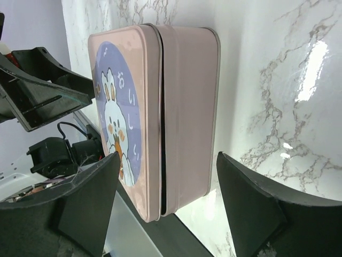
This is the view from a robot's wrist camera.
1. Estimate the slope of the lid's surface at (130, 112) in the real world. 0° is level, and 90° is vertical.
4°
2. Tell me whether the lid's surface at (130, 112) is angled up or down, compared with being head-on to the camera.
down
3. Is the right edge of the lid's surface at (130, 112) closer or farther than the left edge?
closer
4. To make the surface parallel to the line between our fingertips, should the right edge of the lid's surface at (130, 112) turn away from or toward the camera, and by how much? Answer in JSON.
{"turn": "away", "degrees": 59}
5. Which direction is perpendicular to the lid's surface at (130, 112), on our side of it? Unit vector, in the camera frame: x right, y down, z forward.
[-0.85, 0.18, -0.50]
